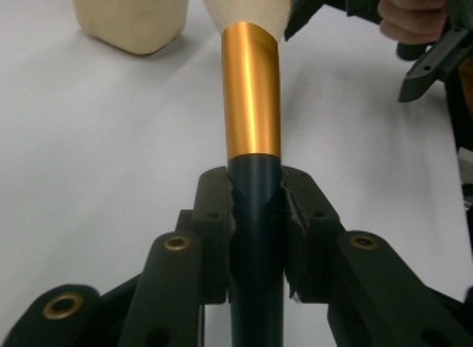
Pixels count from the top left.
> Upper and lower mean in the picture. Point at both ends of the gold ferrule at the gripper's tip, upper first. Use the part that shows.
column 248, row 22 and column 254, row 158
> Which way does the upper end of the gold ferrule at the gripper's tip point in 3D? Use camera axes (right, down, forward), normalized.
[-0.03, -0.98, 0.20]
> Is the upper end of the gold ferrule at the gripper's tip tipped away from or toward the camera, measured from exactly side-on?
Away from the camera.
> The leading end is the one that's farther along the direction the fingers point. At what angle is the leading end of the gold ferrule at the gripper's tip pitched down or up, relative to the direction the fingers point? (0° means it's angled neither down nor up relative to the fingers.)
Up by 61°.
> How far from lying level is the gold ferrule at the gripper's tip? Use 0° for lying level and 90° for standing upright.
27°.
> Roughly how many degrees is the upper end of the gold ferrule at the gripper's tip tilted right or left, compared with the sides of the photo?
Left by 2°.
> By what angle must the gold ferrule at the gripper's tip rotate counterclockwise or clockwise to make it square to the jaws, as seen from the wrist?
Turn it clockwise by 1°.
